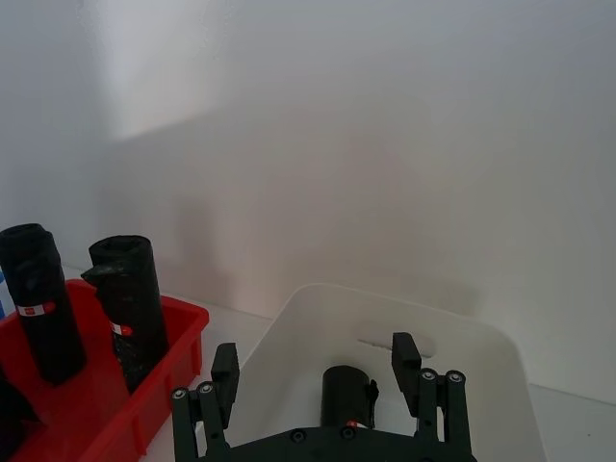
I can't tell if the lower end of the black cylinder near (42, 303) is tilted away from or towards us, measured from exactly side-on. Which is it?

Away from us

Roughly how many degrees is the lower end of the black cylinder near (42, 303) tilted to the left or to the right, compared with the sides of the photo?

15 deg to the right

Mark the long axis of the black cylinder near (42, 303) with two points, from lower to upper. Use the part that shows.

(63, 382) and (22, 224)

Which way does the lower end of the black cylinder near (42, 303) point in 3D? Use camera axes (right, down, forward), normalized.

(-0.09, 0.90, 0.43)

